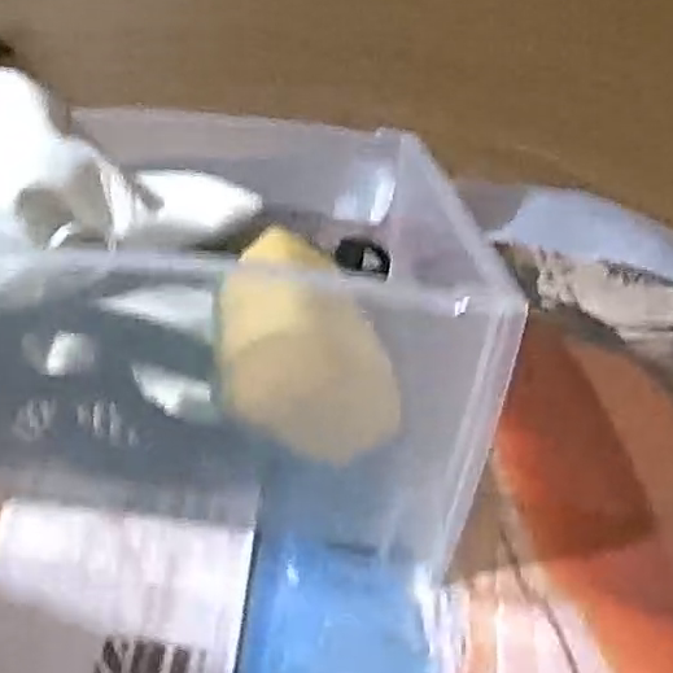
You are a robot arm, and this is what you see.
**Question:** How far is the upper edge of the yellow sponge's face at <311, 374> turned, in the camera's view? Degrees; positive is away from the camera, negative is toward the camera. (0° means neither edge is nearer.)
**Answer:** -31

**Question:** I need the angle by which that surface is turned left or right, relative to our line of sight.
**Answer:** left by 2°

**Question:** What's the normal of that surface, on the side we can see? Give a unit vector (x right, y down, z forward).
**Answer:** (0.01, 0.48, -0.88)

